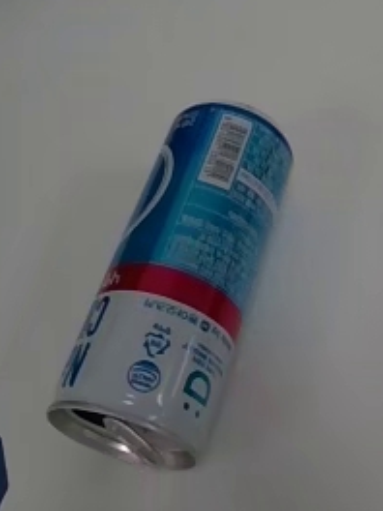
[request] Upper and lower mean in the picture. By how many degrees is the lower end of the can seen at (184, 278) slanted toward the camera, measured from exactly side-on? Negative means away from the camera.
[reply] 27
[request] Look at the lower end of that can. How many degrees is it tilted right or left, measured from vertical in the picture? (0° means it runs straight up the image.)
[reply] left by 21°
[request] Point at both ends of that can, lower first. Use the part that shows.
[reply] (118, 456) and (249, 108)
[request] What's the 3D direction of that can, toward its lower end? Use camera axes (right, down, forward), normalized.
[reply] [-0.31, 0.83, -0.46]
